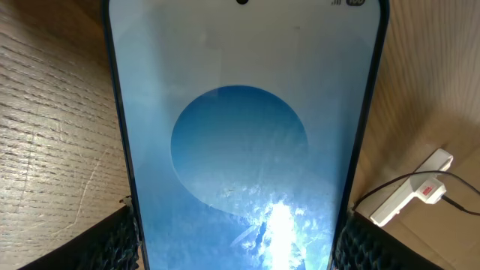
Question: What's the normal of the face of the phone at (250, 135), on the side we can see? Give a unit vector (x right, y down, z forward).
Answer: (-0.04, 0.33, -0.94)

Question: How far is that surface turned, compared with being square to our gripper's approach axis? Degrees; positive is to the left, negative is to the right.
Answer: 2

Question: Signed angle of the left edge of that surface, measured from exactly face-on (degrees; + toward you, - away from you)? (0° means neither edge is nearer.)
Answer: 0

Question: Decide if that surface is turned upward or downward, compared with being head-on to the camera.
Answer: Down

